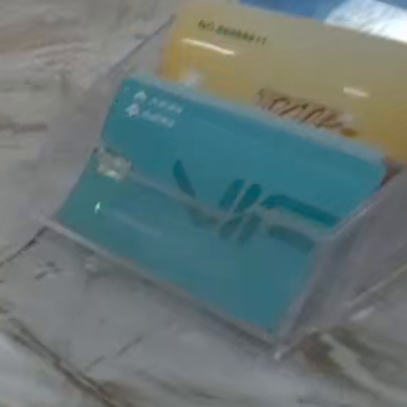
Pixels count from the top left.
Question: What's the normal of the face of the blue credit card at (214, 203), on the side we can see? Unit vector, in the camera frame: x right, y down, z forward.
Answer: x=-0.46, y=-0.10, z=-0.88

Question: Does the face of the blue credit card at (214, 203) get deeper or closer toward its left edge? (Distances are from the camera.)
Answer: deeper

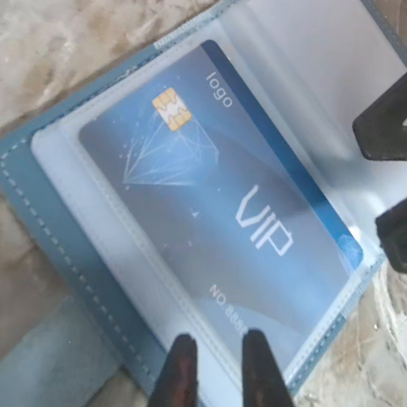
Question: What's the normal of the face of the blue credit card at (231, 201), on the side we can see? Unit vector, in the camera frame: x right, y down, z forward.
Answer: x=0.37, y=-0.13, z=-0.92

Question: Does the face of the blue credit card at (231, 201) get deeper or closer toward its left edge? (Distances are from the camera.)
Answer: closer

